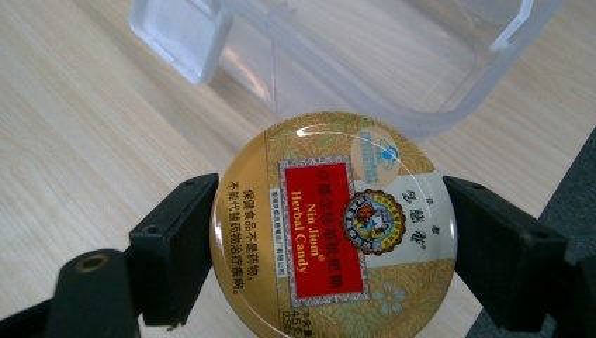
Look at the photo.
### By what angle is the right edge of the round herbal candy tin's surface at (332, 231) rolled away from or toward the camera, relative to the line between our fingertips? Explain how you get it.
Normal (right, down, forward): [0.00, -0.21, -0.98]
Line between the fingertips: [1.00, 0.01, 0.01]
Result: 0°.

